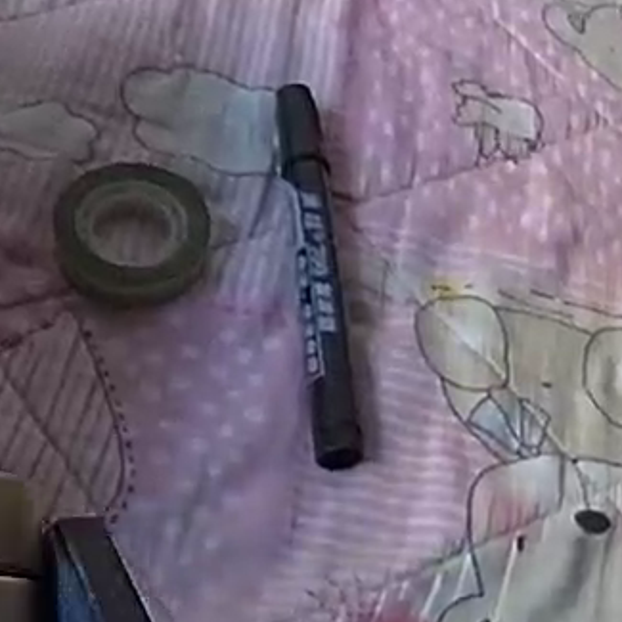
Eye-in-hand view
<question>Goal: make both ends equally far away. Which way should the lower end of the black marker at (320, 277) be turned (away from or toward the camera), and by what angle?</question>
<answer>turn it away from the camera by 35 degrees</answer>
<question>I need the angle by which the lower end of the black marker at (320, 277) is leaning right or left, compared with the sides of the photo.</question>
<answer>right by 6 degrees</answer>
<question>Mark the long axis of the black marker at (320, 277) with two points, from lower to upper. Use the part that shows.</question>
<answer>(336, 471) and (294, 83)</answer>
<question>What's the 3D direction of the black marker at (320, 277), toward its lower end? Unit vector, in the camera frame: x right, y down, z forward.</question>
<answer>(0.08, 0.84, -0.54)</answer>
